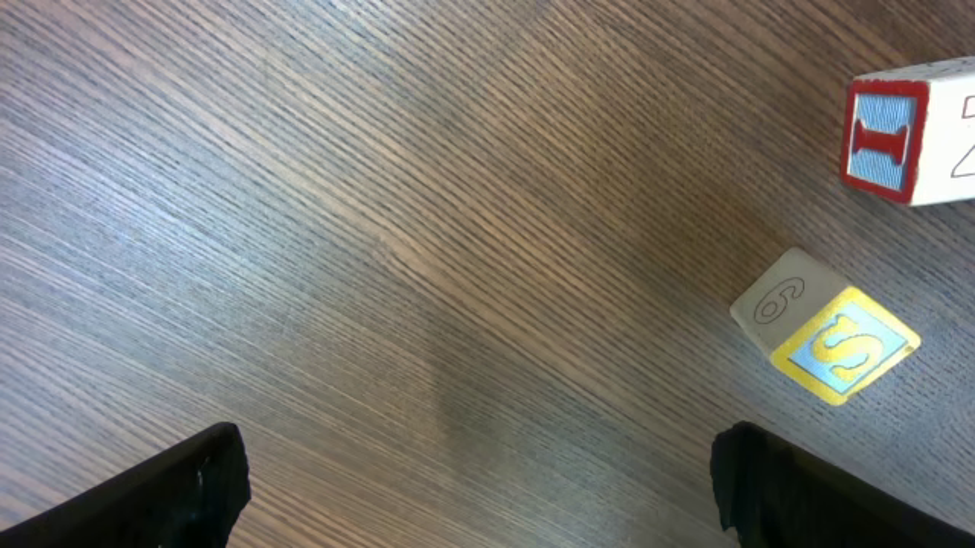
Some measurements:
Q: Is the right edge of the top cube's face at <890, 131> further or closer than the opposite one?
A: Closer.
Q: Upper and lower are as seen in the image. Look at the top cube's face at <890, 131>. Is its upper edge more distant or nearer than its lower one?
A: Nearer.
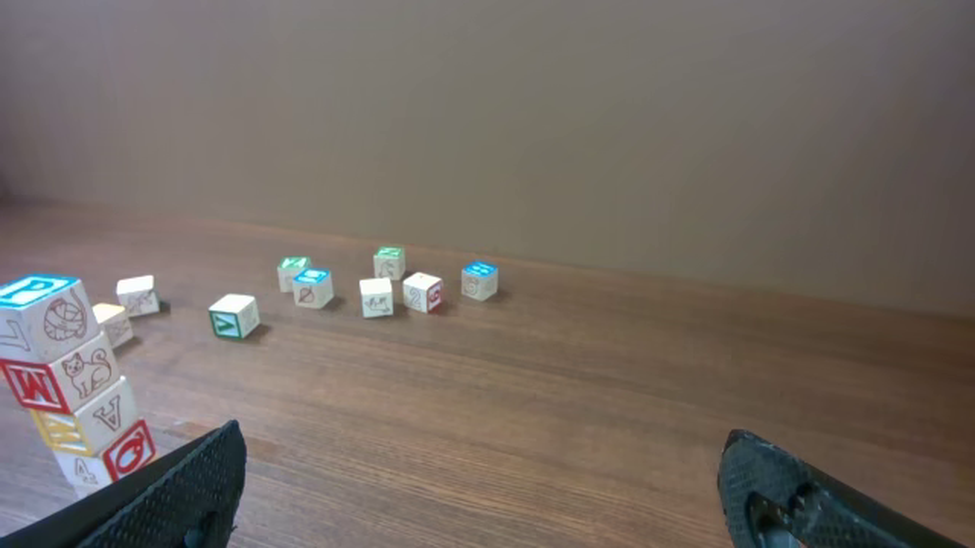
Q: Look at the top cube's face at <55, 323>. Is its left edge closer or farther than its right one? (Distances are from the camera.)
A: Closer.
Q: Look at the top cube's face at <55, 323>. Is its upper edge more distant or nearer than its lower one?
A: Nearer.
